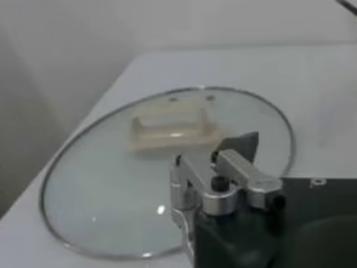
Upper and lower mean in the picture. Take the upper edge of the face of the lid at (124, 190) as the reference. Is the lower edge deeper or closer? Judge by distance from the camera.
closer
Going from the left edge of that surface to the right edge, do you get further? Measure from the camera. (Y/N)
N
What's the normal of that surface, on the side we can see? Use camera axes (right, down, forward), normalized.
(-0.21, -0.77, -0.60)
